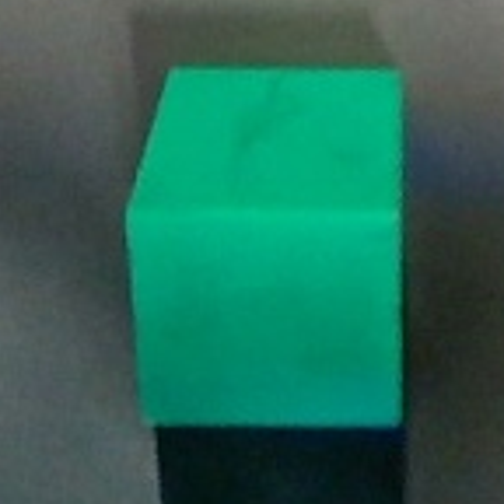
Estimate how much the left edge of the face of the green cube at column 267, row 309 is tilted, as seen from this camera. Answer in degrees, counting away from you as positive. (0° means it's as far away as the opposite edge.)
7

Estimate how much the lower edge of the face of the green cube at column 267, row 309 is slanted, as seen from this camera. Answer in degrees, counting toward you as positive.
-38

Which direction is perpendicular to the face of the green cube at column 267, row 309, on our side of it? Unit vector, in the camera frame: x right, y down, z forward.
x=-0.11, y=0.58, z=-0.81

